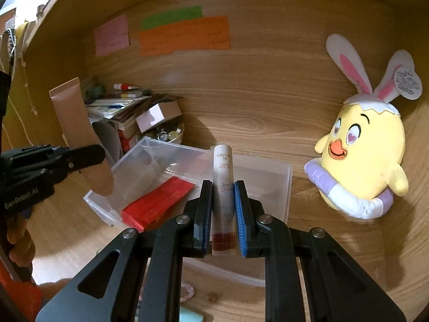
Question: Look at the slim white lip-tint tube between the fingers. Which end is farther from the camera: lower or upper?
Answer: The upper end.

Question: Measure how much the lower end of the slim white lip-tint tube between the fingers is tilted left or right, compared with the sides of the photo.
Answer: Right by 1 degree.

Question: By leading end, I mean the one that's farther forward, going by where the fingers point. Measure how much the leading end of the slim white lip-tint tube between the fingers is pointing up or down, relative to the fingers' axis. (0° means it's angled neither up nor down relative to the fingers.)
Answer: Up by 37 degrees.

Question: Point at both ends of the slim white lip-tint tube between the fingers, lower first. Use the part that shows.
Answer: (225, 254) and (222, 144)

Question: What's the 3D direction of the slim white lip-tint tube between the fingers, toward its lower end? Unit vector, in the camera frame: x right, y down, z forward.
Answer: [-0.01, 0.84, -0.54]

